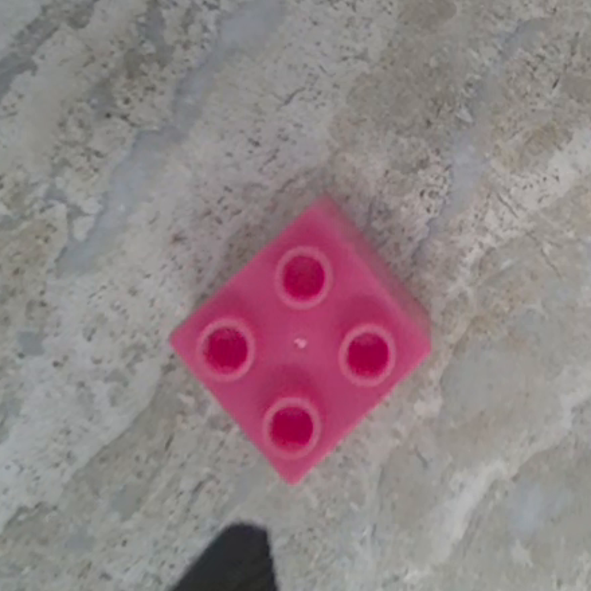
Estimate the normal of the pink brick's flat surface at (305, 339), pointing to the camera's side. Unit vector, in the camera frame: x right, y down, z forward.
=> (-0.16, 0.24, -0.96)
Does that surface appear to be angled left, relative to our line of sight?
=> yes
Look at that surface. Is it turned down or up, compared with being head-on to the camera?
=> down
